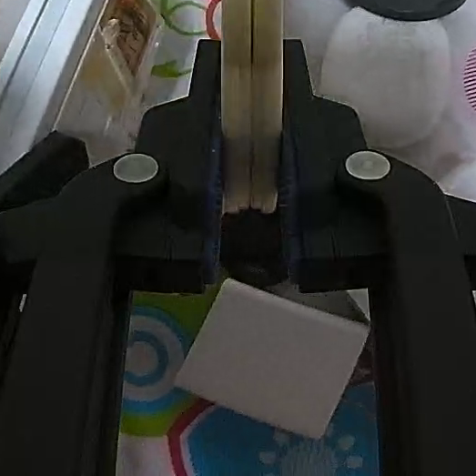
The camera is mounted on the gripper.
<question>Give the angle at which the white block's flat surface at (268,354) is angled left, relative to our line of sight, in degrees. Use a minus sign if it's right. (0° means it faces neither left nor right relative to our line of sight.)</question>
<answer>7</answer>
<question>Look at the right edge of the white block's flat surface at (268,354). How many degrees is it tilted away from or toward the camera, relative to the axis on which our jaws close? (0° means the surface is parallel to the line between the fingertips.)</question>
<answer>10° toward</answer>
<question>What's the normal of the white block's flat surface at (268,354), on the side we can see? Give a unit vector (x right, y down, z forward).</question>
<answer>(-0.18, -0.13, -0.98)</answer>
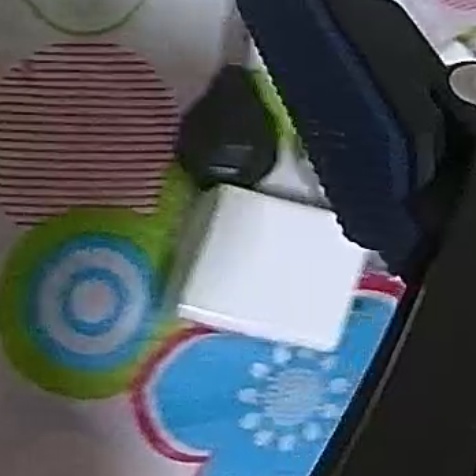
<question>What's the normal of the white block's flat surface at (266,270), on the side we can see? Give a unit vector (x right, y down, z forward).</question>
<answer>(0.28, -0.06, -0.96)</answer>
